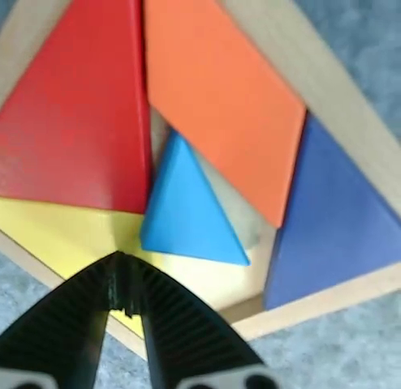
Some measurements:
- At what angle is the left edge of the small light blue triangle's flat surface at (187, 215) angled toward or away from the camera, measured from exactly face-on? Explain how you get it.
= Normal (right, down, forward): (0.03, 0.54, -0.84)
Result: 0 deg.
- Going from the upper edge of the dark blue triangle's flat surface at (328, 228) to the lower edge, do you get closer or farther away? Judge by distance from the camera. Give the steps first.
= Normal (right, down, forward): (-0.13, 0.56, -0.82)
Result: Farther away.
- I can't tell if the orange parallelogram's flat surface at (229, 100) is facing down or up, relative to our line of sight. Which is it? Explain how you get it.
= Normal (right, down, forward): (-0.10, 0.54, -0.84)
Result: Down.
